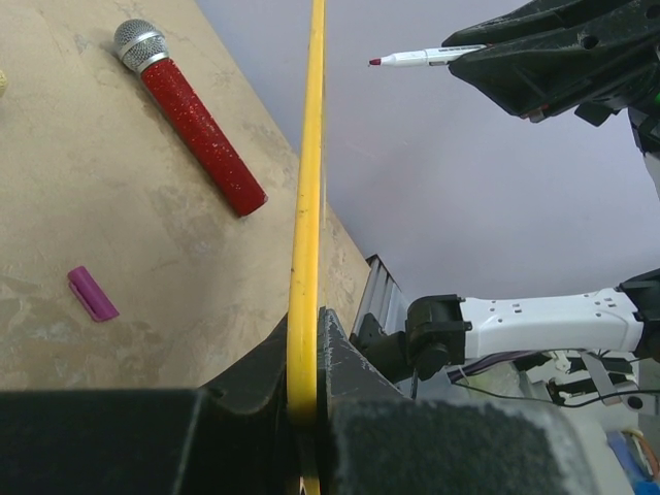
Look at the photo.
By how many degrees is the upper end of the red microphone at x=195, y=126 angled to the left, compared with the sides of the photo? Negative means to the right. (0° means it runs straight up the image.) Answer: 36
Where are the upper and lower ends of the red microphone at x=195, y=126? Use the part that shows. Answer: x=121, y=23 and x=255, y=209
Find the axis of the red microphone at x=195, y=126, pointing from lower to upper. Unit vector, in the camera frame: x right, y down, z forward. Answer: x=-0.54, y=-0.79, z=-0.29
